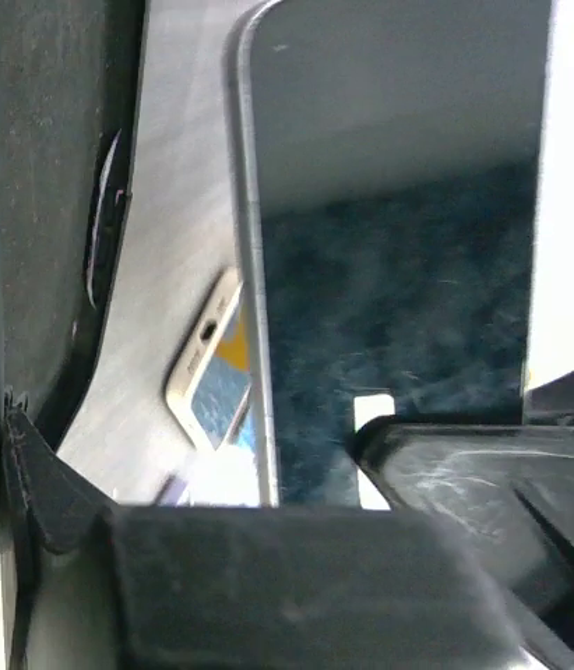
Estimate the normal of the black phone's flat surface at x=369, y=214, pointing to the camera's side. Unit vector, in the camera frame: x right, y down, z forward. (0.43, 0.35, -0.83)
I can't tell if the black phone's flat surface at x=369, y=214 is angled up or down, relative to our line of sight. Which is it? down
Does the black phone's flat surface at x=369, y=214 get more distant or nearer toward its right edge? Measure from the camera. more distant
